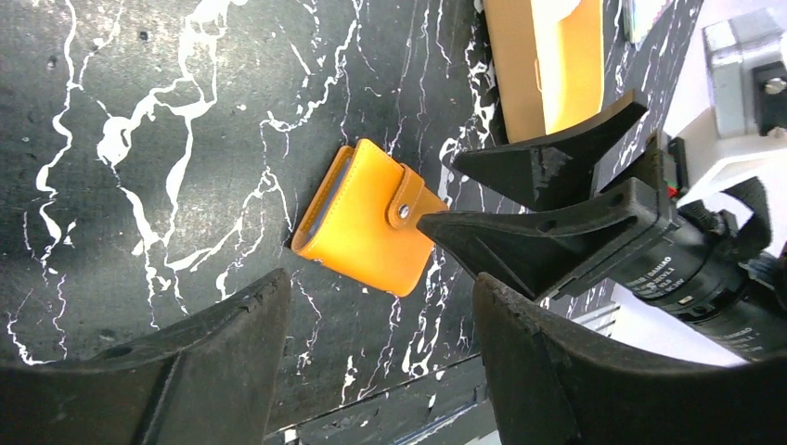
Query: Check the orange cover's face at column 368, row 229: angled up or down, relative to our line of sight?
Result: down
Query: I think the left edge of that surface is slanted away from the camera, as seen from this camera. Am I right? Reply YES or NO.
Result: NO
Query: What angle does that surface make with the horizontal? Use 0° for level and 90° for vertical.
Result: 1 degree
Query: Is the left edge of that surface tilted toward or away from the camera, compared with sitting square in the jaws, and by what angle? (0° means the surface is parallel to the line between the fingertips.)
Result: toward by 41 degrees
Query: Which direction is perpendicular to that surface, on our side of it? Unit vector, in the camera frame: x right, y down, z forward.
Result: [0.67, 0.25, -0.70]
